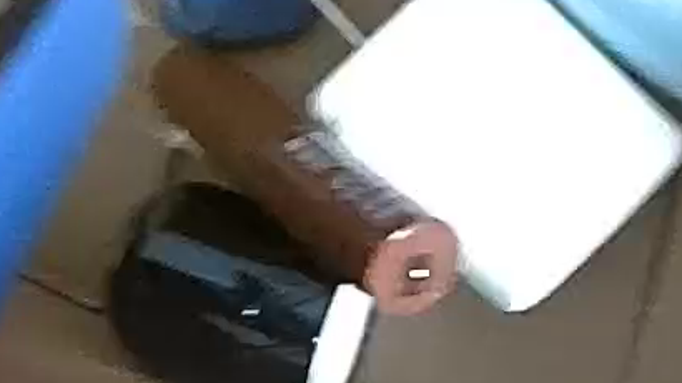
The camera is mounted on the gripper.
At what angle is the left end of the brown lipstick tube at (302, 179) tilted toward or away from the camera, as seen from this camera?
away from the camera by 45 degrees
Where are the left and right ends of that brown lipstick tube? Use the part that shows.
(170, 49) and (441, 301)
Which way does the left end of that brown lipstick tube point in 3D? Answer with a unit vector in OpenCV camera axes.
(-0.55, -0.51, 0.66)
